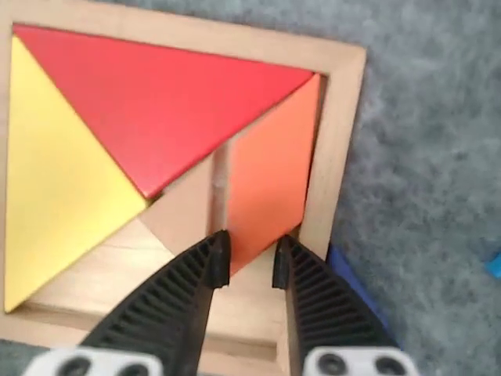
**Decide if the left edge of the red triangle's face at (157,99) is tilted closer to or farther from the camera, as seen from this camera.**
Farther from the camera.

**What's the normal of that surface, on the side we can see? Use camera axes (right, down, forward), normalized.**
[-0.09, 0.18, -0.98]

